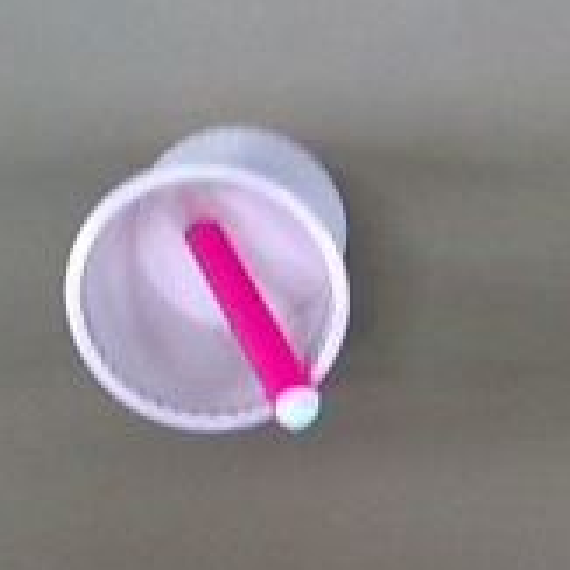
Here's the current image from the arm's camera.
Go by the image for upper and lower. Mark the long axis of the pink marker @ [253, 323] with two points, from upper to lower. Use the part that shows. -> [195, 219] and [311, 425]
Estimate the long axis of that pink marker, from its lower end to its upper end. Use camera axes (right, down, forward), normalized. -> x=-0.38, y=-0.65, z=0.65
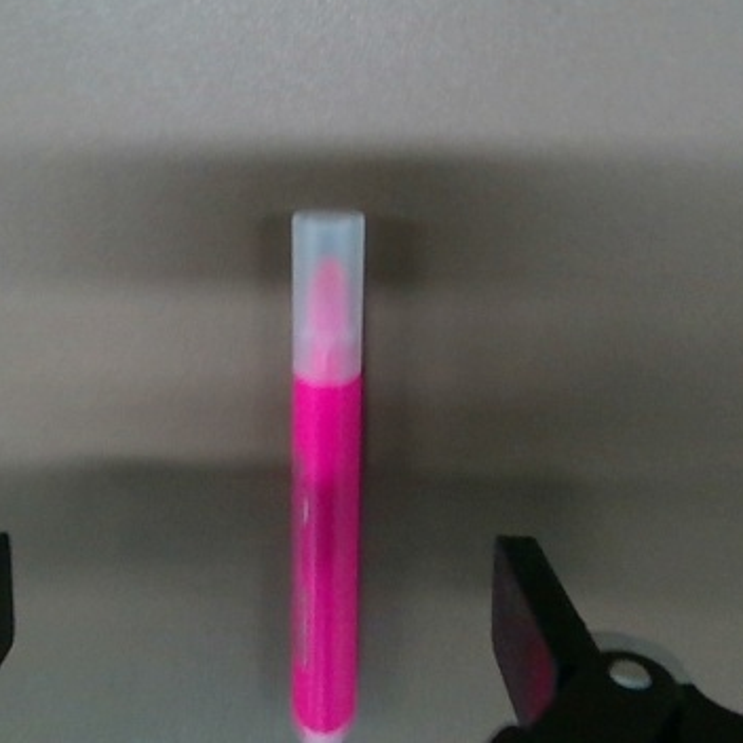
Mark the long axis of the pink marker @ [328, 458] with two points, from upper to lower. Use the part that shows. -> [329, 212] and [327, 742]
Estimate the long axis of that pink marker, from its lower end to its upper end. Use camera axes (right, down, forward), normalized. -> x=0.02, y=-0.93, z=-0.35
